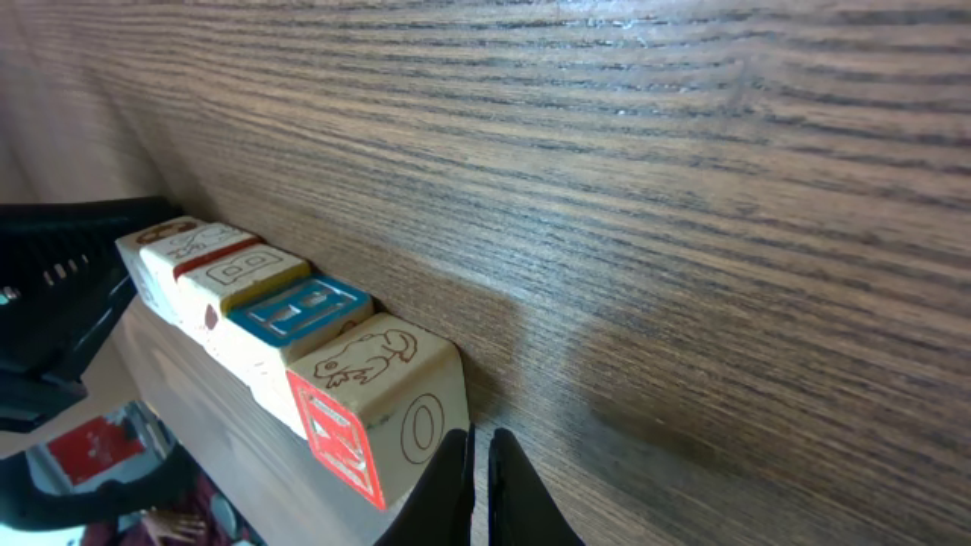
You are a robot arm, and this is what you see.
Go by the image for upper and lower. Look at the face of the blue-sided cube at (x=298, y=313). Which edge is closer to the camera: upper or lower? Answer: The lower edge
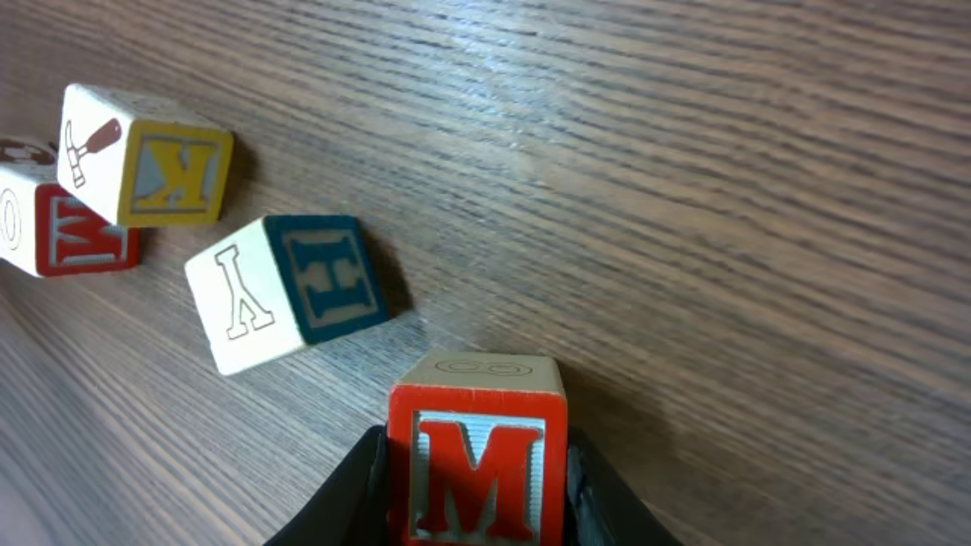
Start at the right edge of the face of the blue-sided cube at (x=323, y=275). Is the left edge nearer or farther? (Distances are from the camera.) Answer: Nearer
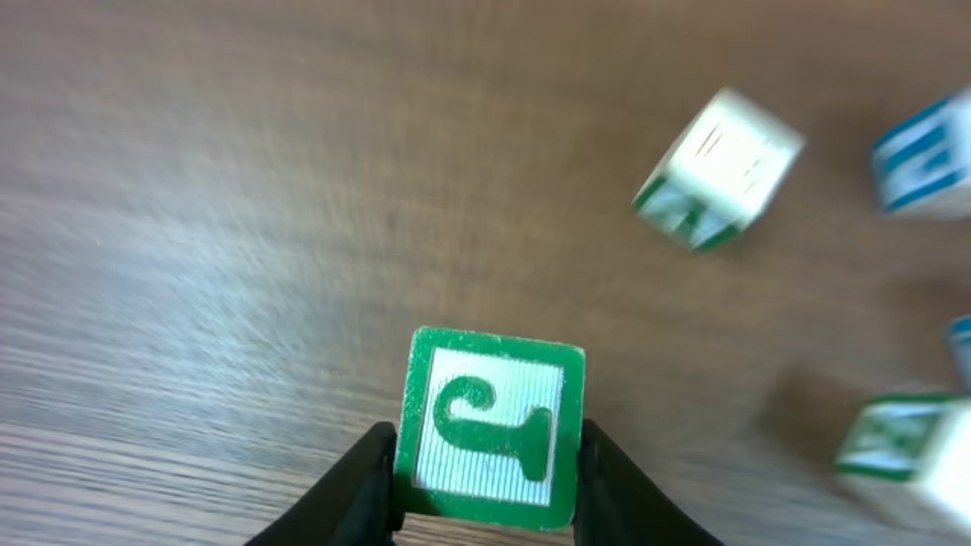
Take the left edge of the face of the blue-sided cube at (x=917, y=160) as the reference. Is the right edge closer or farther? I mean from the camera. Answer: Closer
